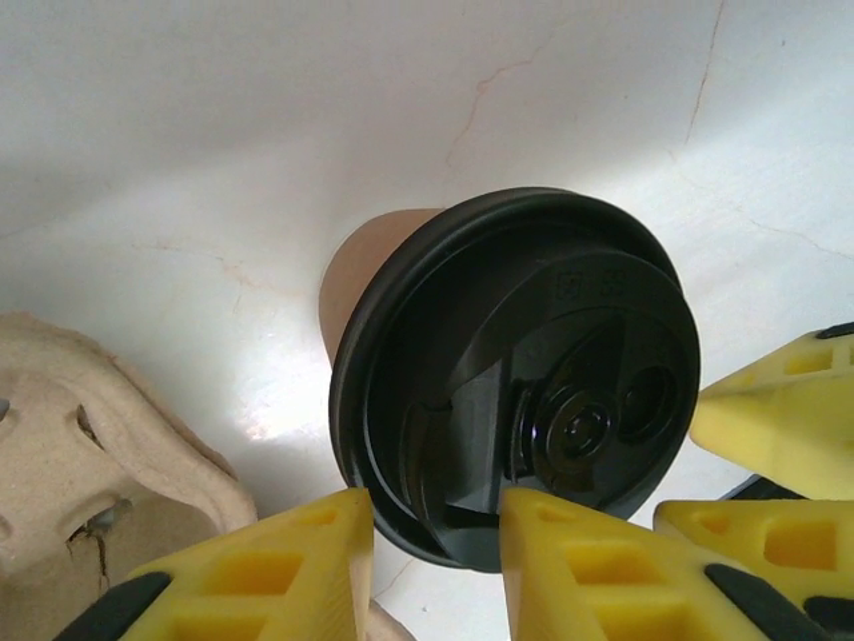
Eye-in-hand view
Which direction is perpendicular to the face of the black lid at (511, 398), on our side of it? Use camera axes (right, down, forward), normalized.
x=0.43, y=0.26, z=-0.86

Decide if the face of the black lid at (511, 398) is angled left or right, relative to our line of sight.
right

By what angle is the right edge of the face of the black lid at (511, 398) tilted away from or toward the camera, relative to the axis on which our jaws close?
26° away

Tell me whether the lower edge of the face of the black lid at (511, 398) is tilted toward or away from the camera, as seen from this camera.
away

